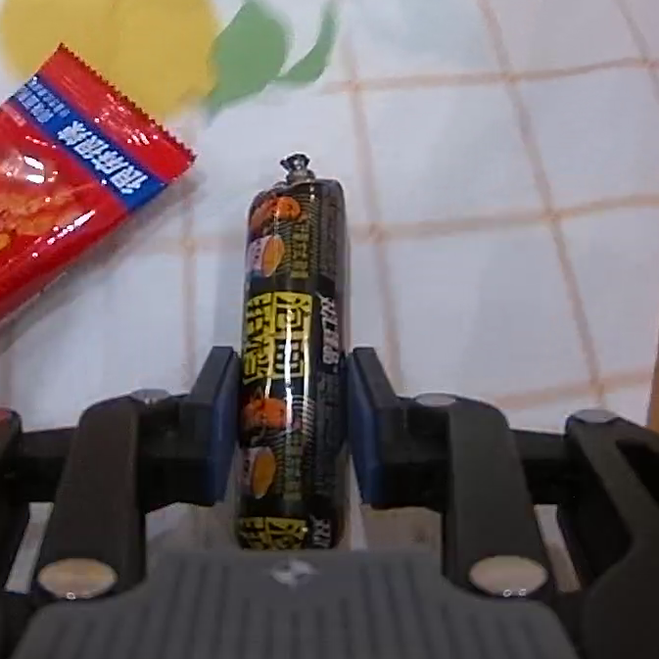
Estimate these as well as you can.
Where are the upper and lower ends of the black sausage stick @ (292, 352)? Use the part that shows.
(299, 155) and (286, 549)
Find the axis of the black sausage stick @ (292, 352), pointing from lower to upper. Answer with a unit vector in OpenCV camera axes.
(0.01, -0.91, 0.41)
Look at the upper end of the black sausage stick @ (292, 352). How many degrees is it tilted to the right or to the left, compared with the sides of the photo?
2 degrees to the right.
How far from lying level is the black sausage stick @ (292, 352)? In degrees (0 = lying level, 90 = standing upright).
3 degrees.
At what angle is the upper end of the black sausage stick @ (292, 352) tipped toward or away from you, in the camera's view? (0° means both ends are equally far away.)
24 degrees away from me.
